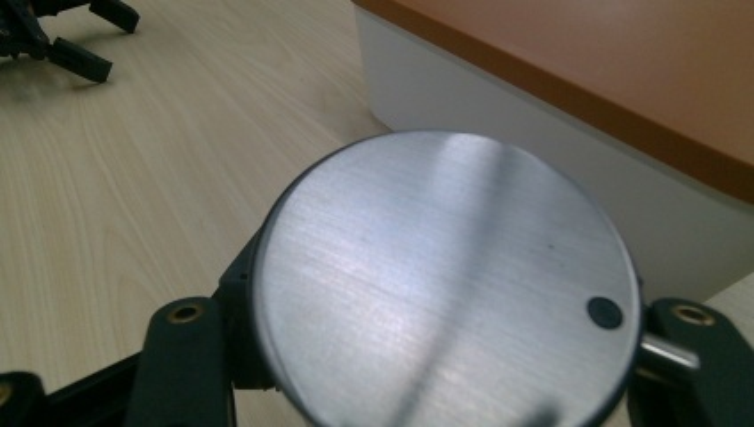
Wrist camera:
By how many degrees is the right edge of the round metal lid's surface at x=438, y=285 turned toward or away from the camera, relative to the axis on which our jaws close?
Away by 1 degree.
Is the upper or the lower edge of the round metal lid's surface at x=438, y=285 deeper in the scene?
Upper.
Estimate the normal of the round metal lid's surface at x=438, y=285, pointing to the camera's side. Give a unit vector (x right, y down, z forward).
(0.03, -0.56, -0.83)
